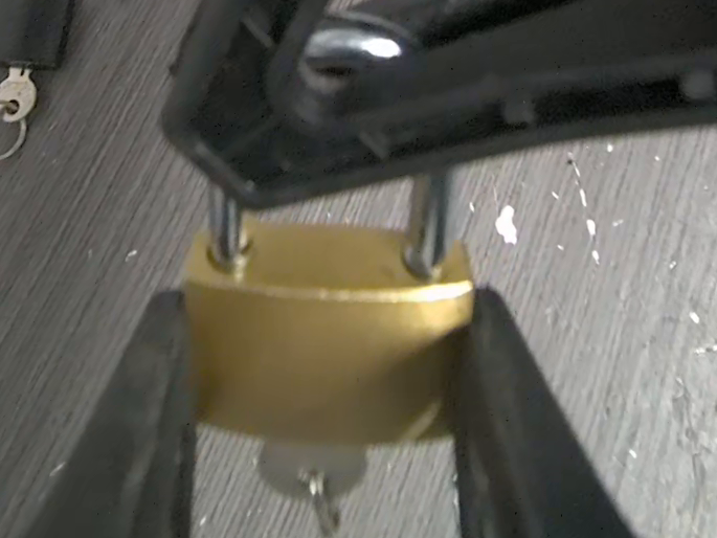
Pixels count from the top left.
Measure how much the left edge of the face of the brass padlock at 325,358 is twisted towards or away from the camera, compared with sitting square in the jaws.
3 degrees away from the camera

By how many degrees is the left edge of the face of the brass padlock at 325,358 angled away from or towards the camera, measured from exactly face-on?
3 degrees away from the camera

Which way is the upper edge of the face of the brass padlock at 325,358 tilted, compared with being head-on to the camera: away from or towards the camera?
Towards the camera

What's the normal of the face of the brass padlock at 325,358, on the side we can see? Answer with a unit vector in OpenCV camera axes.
x=0.00, y=0.68, z=-0.73

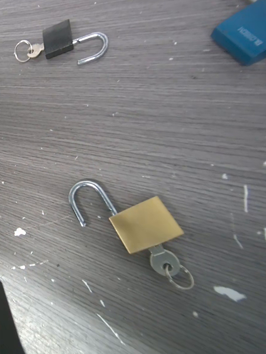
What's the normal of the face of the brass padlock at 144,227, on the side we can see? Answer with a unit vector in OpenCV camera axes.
x=0.10, y=-0.25, z=-0.96

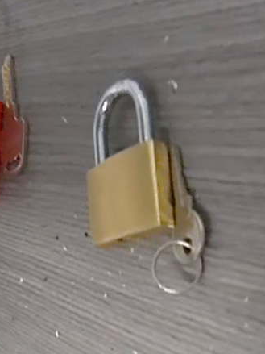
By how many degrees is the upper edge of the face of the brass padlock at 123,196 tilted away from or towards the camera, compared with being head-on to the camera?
8 degrees away from the camera

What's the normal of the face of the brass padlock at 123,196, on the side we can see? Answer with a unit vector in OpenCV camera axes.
x=-0.74, y=-0.12, z=-0.67

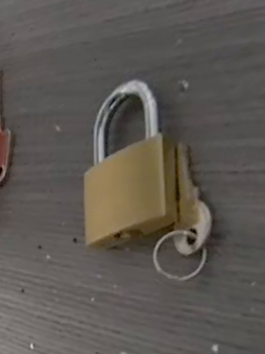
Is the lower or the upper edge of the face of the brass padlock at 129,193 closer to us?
The lower edge

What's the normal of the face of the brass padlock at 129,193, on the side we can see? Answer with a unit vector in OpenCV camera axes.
x=-0.67, y=-0.26, z=-0.70

